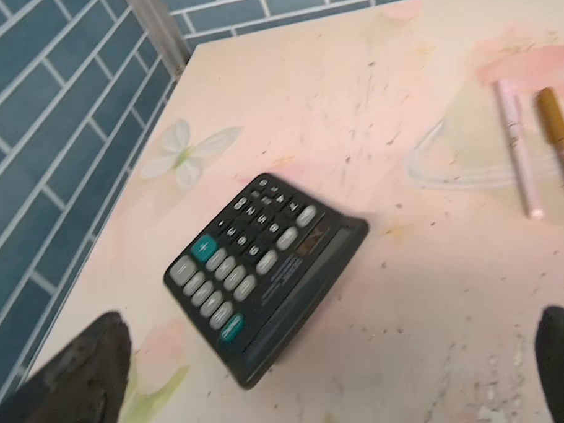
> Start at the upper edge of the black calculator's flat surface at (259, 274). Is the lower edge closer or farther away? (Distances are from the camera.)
Closer.
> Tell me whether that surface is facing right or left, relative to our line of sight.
Left.
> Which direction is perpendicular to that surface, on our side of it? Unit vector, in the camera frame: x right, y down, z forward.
x=-0.41, y=-0.63, z=-0.66
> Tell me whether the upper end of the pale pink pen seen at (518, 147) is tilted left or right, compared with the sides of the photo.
Left.
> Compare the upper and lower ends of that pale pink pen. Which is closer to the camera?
The lower end.
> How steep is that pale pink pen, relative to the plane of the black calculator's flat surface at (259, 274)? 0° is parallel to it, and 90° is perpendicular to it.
8°.
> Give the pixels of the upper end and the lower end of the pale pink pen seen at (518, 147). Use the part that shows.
(502, 79) and (534, 219)
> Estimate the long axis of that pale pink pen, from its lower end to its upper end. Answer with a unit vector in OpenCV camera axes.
x=0.20, y=-0.85, z=0.49
